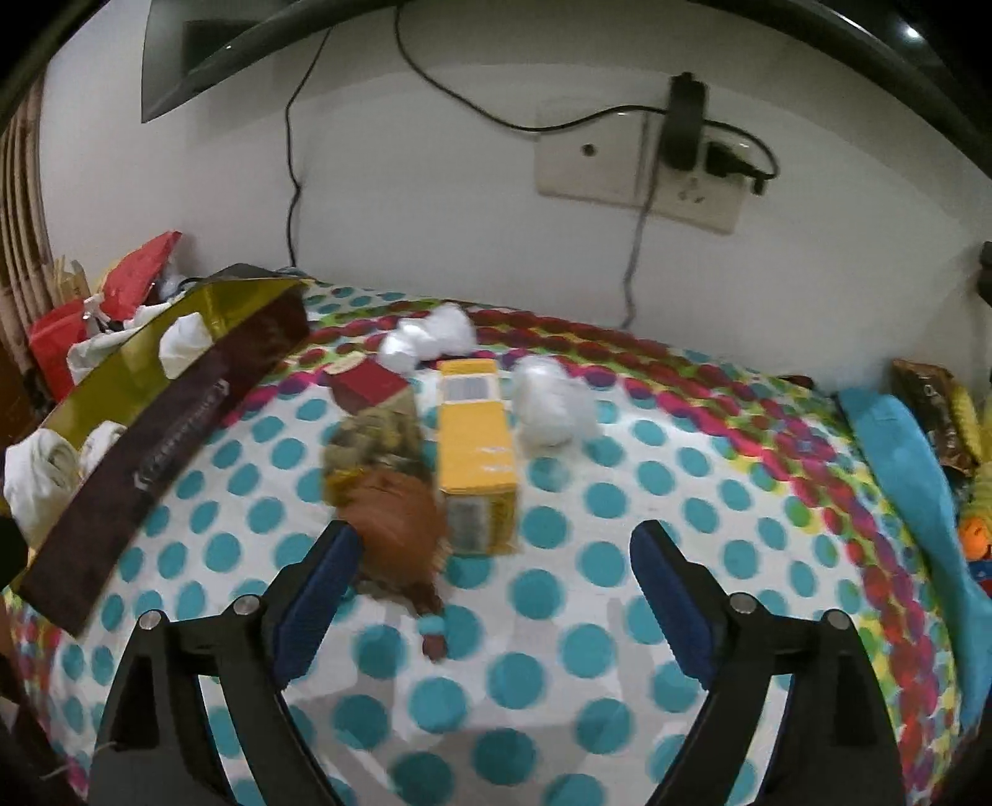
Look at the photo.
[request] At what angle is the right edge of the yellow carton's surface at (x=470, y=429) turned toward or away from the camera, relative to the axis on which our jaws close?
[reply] 2° away
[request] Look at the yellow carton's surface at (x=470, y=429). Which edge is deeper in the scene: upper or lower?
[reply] Upper
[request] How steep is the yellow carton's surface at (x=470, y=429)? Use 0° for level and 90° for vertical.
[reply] 1°
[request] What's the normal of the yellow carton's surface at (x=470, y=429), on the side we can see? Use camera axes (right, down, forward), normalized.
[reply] x=0.04, y=-0.76, z=-0.64
